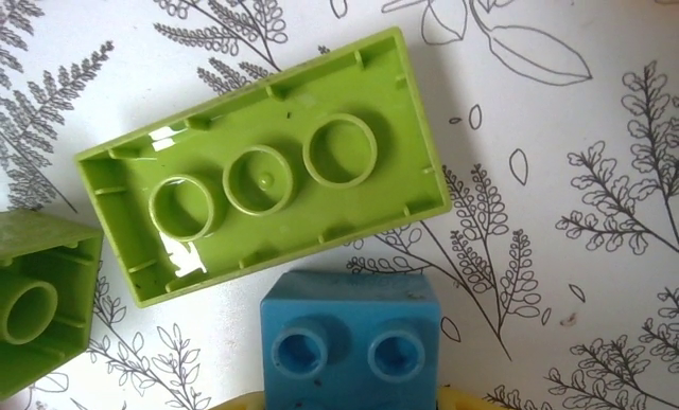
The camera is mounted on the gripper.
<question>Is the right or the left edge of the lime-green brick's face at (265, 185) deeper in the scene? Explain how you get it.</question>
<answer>Normal (right, down, forward): [-0.12, 0.05, -0.99]
Result: left</answer>
